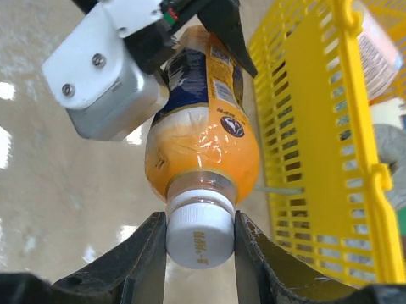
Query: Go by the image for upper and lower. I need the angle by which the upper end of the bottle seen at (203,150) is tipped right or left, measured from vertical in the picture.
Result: 1° right
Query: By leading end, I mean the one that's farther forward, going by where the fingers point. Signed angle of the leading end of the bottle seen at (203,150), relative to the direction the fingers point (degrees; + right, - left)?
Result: 1
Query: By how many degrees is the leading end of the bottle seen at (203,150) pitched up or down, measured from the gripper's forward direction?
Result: 1° up
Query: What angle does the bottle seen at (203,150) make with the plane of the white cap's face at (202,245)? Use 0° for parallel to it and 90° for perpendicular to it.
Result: 72°
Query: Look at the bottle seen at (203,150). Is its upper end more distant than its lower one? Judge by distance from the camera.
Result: Yes
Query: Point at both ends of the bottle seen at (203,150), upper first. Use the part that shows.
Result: (205,26) and (201,268)
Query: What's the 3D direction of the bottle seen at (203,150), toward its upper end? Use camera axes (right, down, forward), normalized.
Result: x=0.01, y=-0.72, z=0.69
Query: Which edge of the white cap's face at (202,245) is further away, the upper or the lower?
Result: Lower
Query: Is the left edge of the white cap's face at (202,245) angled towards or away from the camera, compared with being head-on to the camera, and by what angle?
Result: 1° away
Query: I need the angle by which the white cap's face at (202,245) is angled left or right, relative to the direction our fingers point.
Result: 0°
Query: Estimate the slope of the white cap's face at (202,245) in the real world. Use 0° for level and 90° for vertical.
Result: 46°
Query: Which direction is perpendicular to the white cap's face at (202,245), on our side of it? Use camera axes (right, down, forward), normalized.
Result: x=-0.01, y=0.47, z=-0.88
